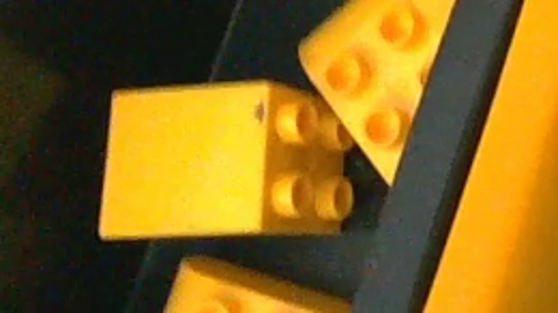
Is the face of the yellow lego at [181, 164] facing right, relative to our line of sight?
No.
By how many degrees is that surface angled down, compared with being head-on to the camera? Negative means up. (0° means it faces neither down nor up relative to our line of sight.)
-8
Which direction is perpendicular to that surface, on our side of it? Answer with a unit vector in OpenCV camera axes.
x=-0.55, y=-0.11, z=-0.83
